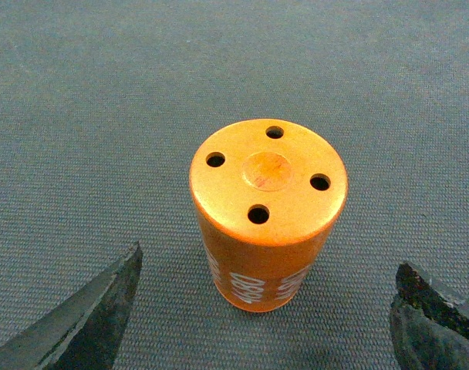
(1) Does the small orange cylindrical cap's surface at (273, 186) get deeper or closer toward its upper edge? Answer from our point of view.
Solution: Deeper
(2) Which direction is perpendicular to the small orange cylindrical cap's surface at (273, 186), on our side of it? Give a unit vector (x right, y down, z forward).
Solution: [0.00, -0.58, -0.82]
